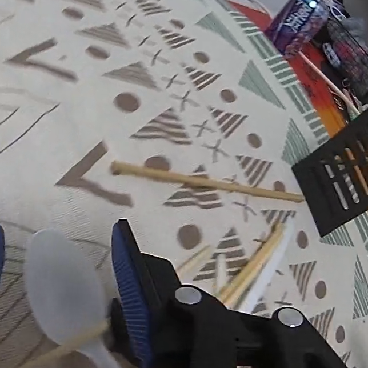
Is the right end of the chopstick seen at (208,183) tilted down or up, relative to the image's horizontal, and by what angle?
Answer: down by 10 deg
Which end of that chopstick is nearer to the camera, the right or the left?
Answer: left
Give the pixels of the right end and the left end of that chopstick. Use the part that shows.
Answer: (304,199) and (110,166)
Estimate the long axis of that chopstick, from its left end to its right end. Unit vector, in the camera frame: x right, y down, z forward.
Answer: [0.77, 0.13, 0.62]
